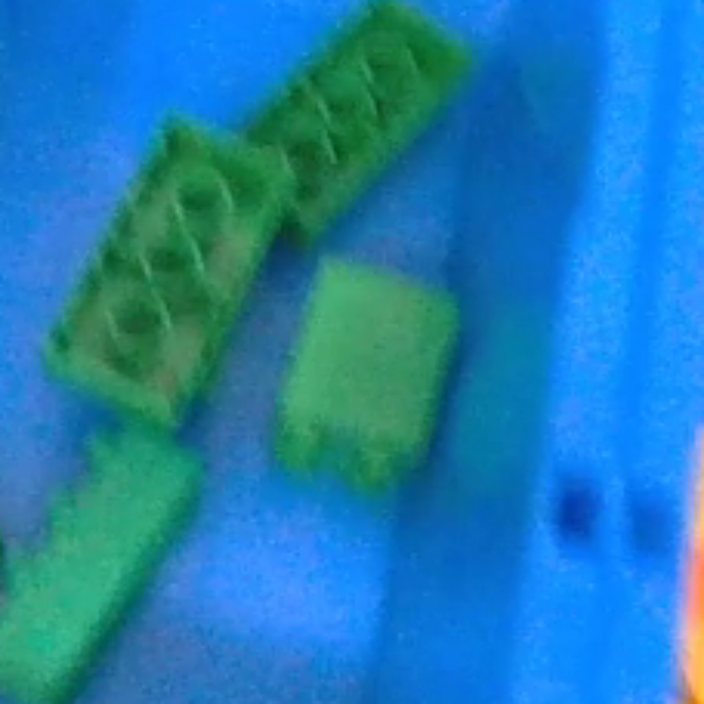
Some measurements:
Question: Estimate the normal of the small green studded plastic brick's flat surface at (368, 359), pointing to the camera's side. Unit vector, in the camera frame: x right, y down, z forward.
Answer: (0.11, -0.34, -0.93)

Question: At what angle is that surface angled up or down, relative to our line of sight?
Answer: 19 deg up

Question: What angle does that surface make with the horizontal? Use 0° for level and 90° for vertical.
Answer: 1 deg

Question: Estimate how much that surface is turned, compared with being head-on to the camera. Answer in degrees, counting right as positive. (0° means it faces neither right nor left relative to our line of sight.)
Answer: 8

